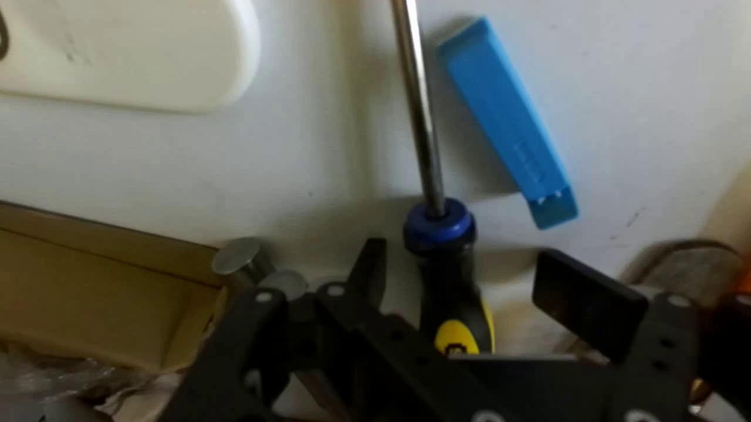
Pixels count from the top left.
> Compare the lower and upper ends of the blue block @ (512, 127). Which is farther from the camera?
The lower end
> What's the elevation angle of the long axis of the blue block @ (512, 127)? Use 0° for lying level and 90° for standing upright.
0°
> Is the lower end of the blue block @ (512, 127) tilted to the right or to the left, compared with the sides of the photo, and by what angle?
To the right by 28°
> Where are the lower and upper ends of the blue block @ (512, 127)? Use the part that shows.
(563, 222) and (460, 30)
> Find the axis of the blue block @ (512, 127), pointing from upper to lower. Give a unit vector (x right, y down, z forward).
(0.57, 0.67, 0.48)
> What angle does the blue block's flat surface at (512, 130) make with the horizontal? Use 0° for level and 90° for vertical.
2°
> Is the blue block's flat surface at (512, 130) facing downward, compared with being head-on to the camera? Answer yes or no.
Yes
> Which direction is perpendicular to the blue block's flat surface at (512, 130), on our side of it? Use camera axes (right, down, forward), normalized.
(-0.09, 0.63, -0.77)
